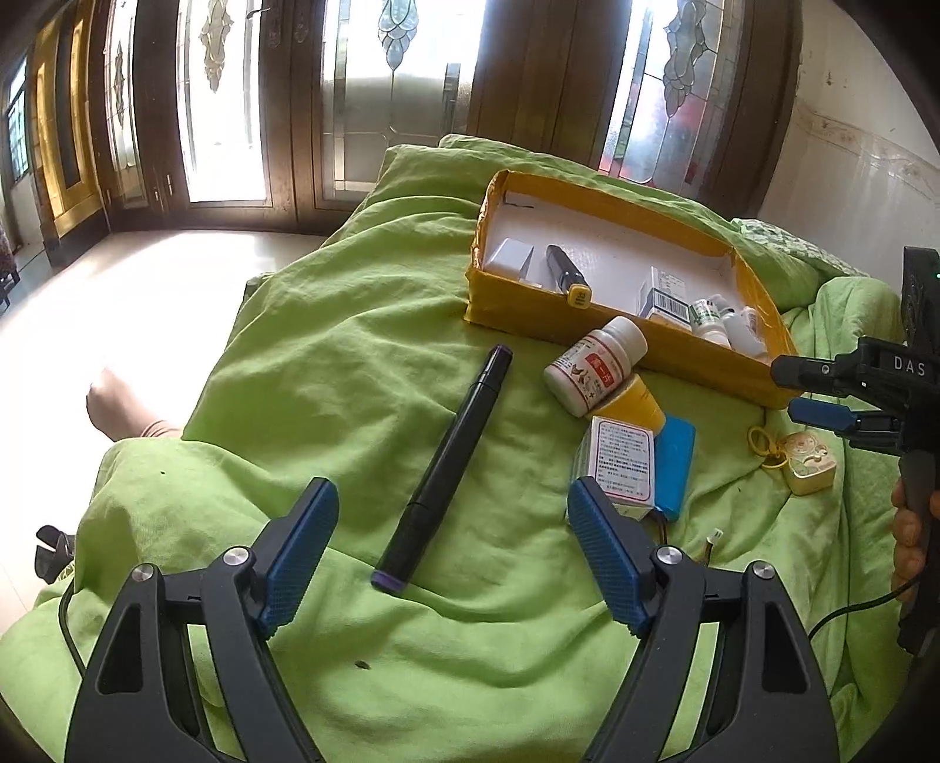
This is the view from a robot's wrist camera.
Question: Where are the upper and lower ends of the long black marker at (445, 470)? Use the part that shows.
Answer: (506, 346) and (382, 592)

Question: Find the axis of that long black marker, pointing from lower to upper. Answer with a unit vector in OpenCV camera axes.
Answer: x=0.36, y=-0.67, z=0.65

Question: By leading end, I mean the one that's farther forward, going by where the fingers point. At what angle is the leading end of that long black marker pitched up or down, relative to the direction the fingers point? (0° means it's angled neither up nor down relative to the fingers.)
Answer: Up by 33 deg

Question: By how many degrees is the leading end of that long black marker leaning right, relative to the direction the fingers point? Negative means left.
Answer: 27

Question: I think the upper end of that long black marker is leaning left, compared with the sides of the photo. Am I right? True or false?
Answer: False

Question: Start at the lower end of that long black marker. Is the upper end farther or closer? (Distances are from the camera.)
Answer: Farther

